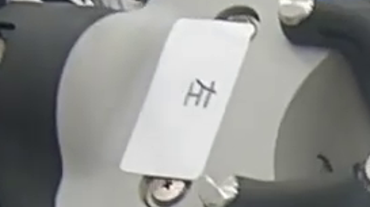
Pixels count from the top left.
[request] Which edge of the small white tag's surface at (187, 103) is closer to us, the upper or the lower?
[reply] The lower edge.
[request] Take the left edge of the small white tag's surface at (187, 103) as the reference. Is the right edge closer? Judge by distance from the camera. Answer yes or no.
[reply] Yes.
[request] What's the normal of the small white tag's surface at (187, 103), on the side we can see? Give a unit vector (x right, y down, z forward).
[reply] x=-0.49, y=-0.60, z=-0.63
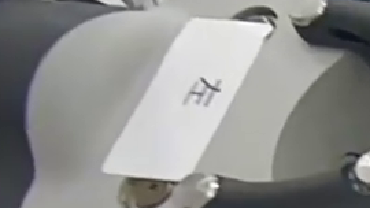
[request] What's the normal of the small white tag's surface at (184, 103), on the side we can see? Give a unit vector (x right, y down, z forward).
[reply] x=-0.60, y=-0.57, z=-0.56
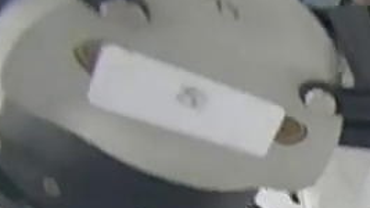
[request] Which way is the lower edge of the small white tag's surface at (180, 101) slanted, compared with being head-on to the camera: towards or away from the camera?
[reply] Away from the camera.
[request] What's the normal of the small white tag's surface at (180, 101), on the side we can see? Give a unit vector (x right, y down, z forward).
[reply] x=0.08, y=0.53, z=-0.84
